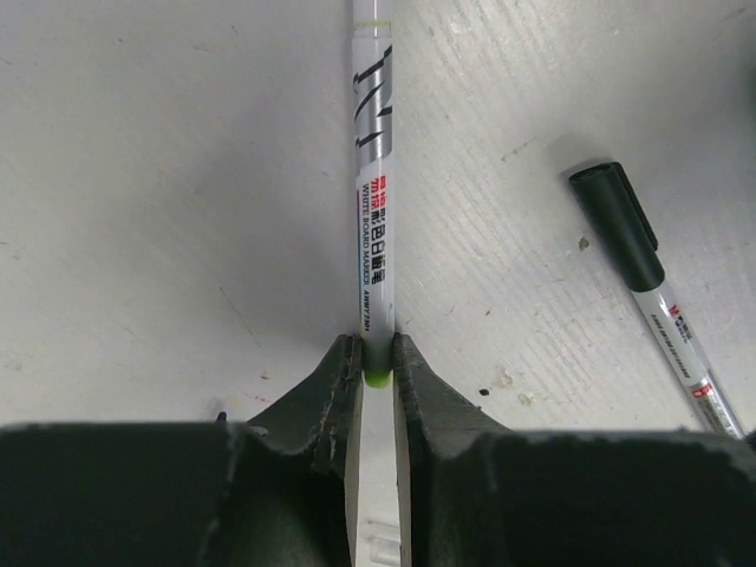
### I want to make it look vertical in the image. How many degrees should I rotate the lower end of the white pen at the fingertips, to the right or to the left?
0°

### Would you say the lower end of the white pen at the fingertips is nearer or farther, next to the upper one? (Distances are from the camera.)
farther

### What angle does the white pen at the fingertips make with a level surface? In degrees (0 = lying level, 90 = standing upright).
3°

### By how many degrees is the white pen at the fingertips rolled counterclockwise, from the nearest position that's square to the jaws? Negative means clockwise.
0

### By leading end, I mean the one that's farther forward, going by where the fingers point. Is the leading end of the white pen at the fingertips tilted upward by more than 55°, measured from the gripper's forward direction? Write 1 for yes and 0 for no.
1

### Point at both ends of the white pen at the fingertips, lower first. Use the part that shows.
(x=376, y=386) and (x=374, y=0)

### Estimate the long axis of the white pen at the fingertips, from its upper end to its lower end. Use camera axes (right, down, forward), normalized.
x=0.00, y=0.91, z=0.40

